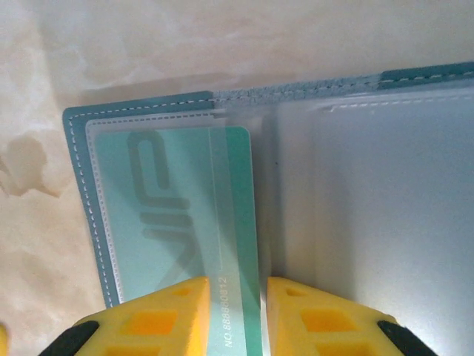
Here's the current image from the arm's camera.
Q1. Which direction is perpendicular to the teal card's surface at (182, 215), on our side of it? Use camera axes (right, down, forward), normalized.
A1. x=-0.38, y=0.22, z=-0.90

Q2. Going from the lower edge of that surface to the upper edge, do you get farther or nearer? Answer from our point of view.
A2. Nearer

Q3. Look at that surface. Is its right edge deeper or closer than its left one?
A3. Closer

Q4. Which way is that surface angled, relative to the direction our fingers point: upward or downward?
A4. Upward

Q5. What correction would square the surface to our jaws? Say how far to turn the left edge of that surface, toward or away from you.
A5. Turn it 22 degrees toward me

